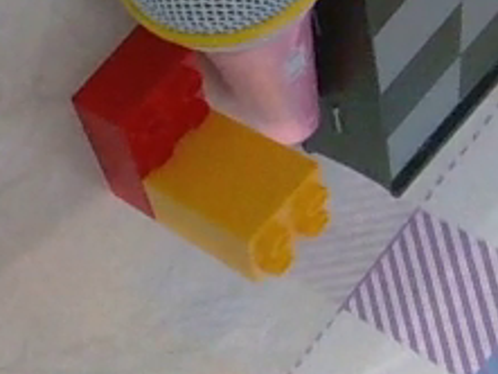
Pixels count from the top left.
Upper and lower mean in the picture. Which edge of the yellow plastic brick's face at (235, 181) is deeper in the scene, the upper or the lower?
The upper edge

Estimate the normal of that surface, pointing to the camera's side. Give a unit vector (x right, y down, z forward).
x=-0.09, y=-0.41, z=-0.91

